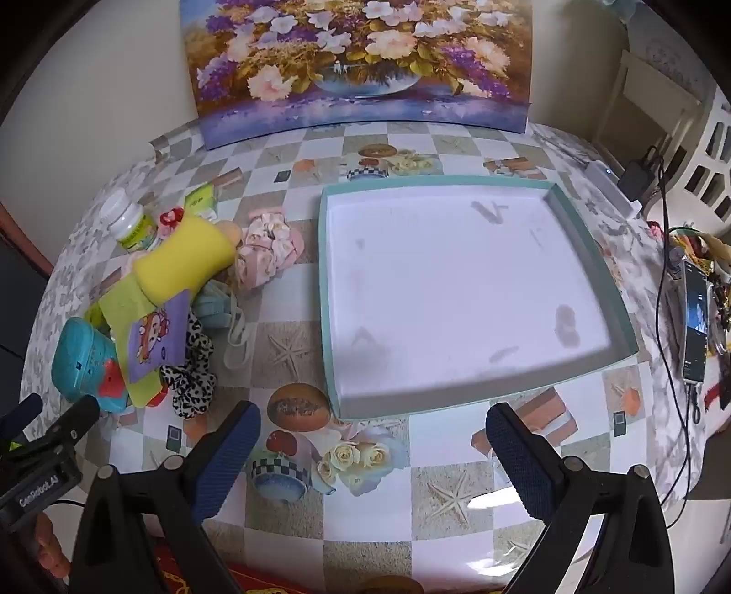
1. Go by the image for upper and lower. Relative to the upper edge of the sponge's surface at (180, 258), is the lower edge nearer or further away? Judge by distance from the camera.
nearer
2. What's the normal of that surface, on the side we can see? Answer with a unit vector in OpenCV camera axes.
(0.51, -0.41, -0.76)
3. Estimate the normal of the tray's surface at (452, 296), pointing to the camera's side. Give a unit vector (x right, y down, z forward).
(-0.07, -0.47, -0.88)
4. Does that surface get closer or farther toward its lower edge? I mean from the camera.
closer
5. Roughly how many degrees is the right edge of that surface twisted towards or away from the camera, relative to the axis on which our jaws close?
towards by 3 deg
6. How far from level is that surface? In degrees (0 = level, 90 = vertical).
0 deg
